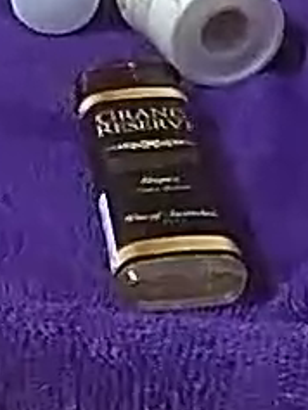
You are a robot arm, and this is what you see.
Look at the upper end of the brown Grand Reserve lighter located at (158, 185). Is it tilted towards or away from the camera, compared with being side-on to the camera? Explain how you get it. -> Ends: upper (123, 58); lower (191, 314)
Axis, lower to upper (right, down, forward): [-0.14, -0.59, 0.80]
Result: away from the camera
